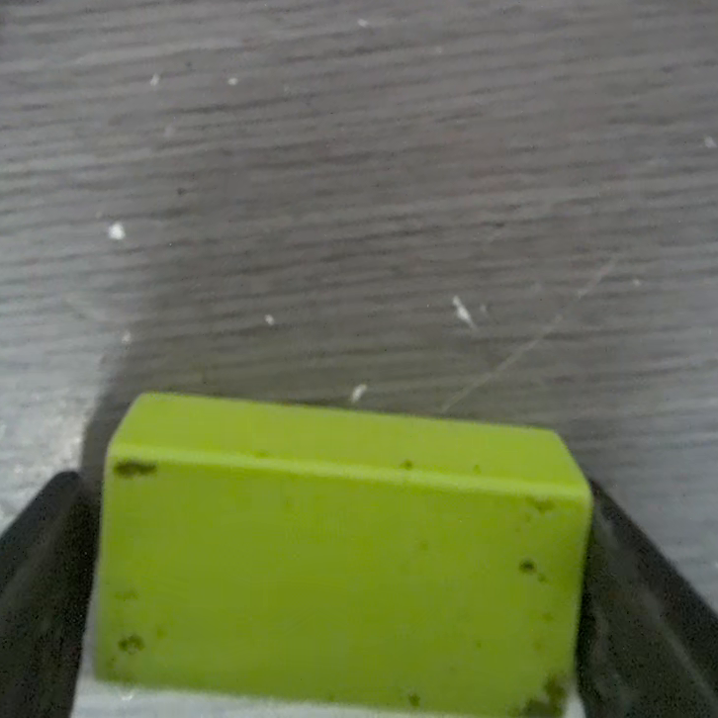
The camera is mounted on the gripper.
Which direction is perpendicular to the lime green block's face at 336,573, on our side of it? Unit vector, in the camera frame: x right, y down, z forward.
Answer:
[0.04, 0.34, -0.94]
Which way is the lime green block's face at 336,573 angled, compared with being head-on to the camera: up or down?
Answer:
down
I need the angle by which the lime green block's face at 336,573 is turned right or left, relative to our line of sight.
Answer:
0°
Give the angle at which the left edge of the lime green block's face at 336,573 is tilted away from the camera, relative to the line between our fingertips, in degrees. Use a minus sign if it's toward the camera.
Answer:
0
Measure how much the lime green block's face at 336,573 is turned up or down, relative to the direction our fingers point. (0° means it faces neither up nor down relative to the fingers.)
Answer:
25° up
